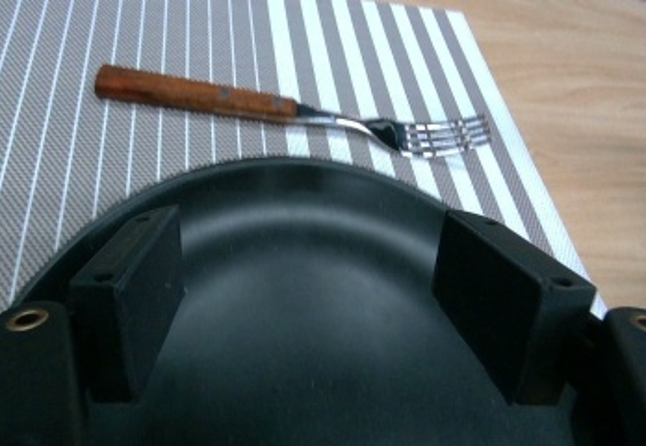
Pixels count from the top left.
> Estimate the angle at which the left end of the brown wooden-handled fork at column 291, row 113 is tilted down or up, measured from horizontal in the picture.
Up by 11°.
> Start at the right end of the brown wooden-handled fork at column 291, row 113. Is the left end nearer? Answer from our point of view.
Yes.
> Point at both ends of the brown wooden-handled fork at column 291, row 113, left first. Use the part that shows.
column 95, row 76 and column 486, row 151
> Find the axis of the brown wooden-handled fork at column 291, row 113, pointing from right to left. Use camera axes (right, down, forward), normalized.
x=-0.94, y=-0.13, z=-0.33
